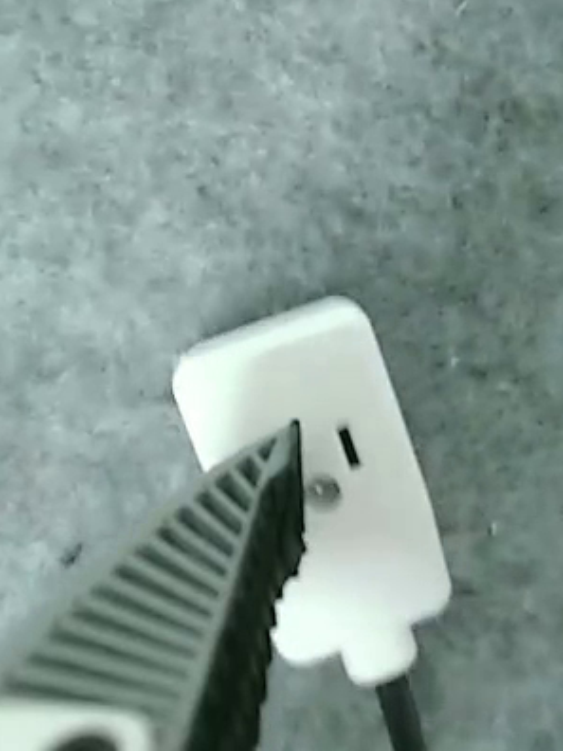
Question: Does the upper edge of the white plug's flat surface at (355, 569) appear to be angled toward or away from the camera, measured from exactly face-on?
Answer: toward the camera

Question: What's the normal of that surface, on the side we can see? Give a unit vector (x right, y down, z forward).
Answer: (0.03, 0.30, -0.95)

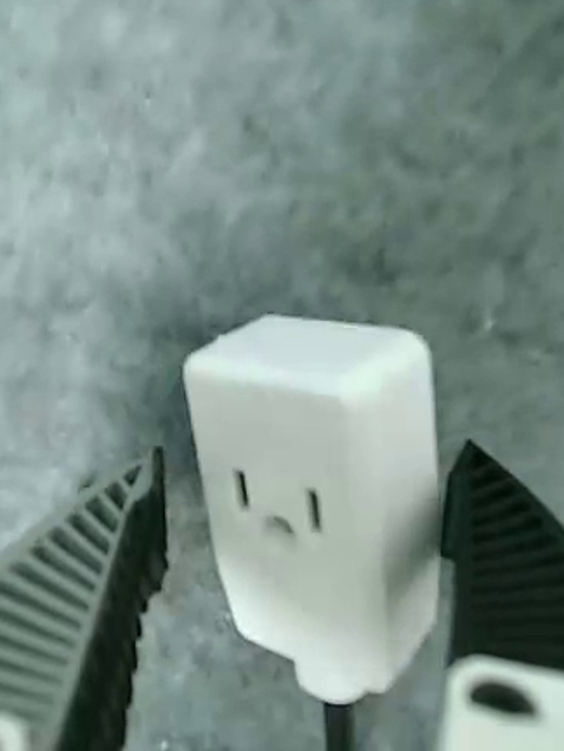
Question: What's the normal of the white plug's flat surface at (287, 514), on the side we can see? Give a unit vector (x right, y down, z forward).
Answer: (-0.49, 0.44, -0.75)

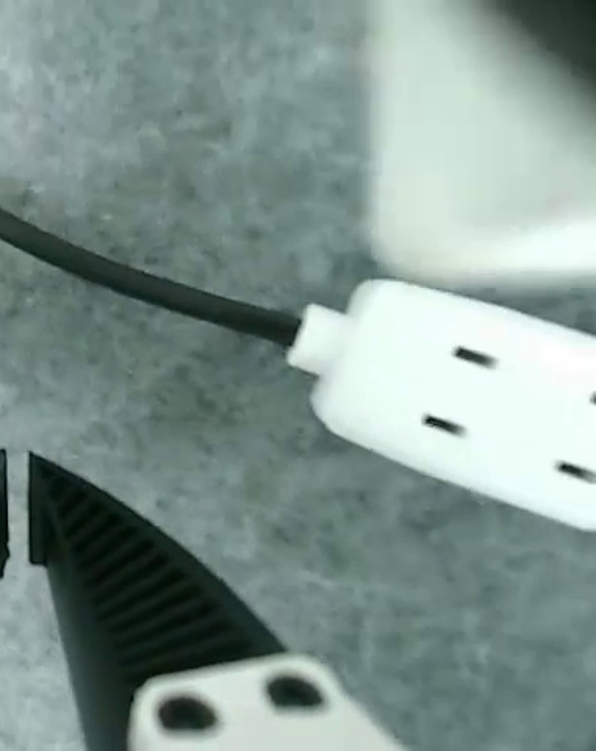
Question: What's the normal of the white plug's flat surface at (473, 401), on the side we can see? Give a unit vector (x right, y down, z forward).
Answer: (0.08, 0.05, -1.00)

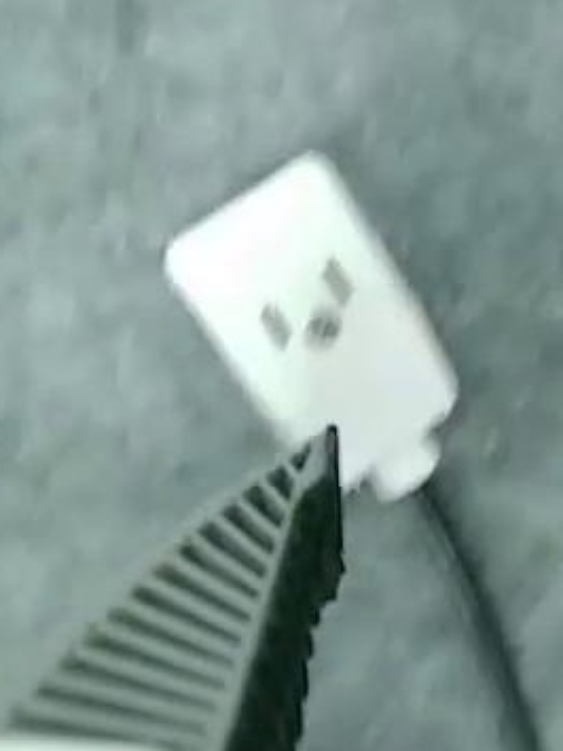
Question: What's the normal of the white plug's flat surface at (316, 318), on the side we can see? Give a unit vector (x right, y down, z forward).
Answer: (0.15, 0.14, -0.98)

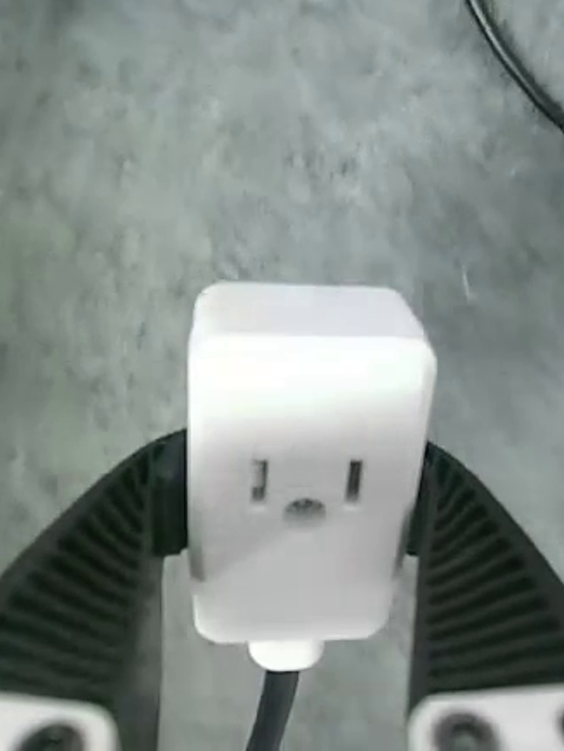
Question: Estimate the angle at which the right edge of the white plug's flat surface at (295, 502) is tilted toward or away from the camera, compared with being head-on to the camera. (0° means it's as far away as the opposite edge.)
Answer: 5 degrees away from the camera

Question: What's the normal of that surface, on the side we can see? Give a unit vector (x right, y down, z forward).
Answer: (0.05, 0.45, -0.89)

